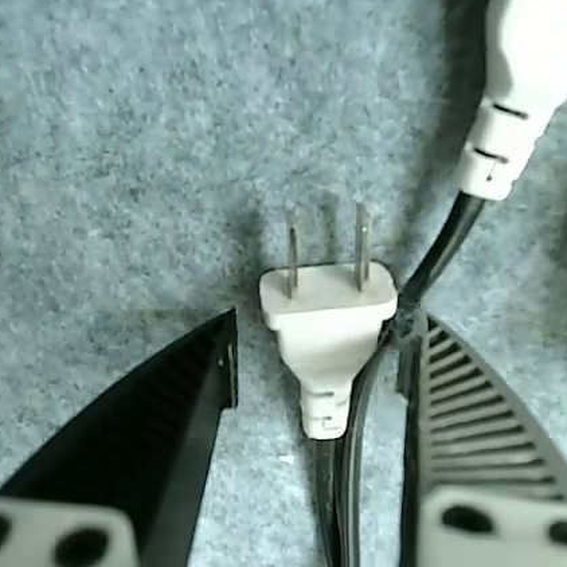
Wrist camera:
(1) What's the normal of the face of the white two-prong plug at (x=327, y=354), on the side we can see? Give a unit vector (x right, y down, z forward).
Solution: [0.05, 0.59, -0.81]
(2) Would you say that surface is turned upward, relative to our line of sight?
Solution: no
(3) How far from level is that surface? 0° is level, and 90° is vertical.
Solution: 6 degrees
